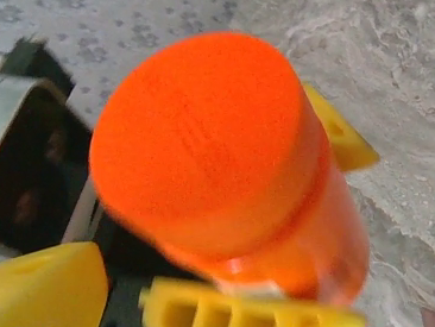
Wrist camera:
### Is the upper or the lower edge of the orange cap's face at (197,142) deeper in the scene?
upper

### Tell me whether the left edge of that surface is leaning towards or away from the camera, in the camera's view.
away

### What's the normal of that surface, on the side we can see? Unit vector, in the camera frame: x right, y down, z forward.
x=-0.37, y=-0.40, z=-0.84

